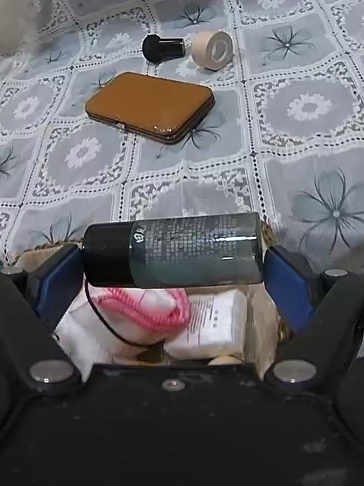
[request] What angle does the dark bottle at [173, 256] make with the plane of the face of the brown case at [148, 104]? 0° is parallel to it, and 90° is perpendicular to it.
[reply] 6°.
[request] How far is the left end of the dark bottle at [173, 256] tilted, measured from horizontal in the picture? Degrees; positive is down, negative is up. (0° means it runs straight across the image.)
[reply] 5
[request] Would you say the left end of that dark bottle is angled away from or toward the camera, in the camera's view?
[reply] Away.
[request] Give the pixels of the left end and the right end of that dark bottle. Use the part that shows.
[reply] [83, 262] and [263, 247]
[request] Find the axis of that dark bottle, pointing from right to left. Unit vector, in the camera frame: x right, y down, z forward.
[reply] [-0.98, 0.09, 0.18]
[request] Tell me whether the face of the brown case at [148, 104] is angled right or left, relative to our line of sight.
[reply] Left.
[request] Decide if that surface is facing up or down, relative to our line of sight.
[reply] Up.
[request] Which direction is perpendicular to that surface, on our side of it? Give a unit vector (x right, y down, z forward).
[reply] [-0.31, -0.53, -0.79]
